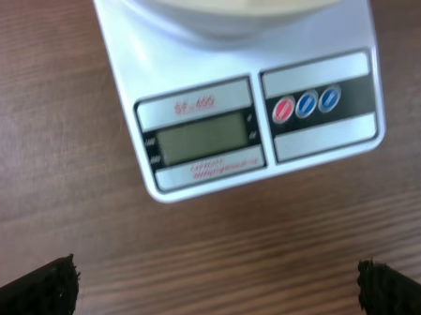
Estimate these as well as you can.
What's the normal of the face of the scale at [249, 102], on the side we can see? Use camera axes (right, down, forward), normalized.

(0.05, 0.14, -0.99)

